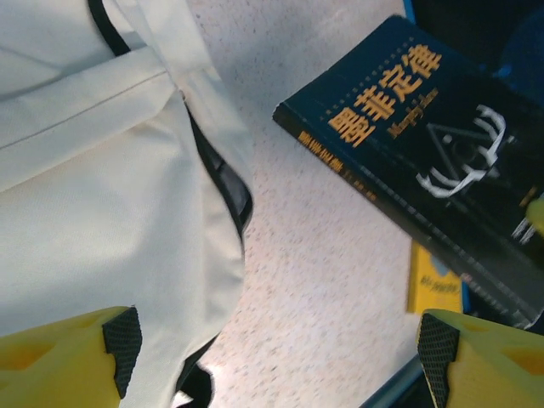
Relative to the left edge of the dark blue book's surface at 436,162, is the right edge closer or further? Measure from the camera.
Further
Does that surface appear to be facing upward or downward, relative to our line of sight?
Up
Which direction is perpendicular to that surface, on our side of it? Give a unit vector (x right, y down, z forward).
(0.07, -0.37, -0.93)
